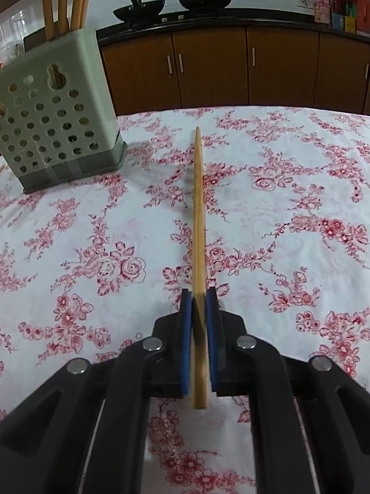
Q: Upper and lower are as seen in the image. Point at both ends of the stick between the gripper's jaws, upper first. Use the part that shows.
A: (197, 127) and (200, 409)
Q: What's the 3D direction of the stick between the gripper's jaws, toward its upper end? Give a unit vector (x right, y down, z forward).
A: [0.03, -0.80, 0.60]
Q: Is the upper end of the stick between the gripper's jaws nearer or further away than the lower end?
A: Further away
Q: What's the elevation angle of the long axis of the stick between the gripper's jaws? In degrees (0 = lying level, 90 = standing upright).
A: 0 degrees
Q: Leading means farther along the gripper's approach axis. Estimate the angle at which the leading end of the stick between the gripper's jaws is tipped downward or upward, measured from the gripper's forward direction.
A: 36 degrees upward
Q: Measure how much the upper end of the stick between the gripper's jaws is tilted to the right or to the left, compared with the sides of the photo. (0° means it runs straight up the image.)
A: 0 degrees
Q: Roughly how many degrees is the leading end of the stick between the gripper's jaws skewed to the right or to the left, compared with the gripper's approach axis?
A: 0 degrees
